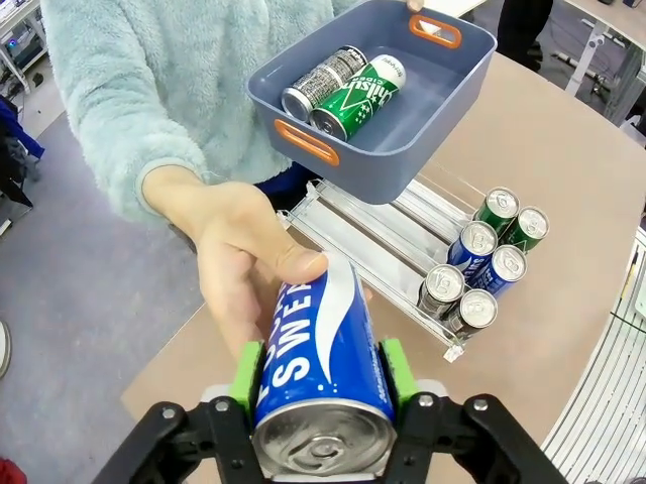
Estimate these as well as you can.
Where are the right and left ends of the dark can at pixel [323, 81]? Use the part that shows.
[361, 51] and [286, 112]

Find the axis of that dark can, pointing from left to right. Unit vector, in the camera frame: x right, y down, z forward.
[0.64, -0.72, 0.26]

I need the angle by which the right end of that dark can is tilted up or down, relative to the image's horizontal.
39° up

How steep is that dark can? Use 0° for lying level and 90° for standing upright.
0°

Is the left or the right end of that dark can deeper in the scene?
right

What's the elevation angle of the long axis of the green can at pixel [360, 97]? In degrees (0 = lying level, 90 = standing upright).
2°

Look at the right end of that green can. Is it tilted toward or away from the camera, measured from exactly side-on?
away

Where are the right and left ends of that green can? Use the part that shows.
[399, 62] and [322, 134]

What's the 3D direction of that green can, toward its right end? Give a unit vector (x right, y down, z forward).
[0.64, -0.73, 0.24]

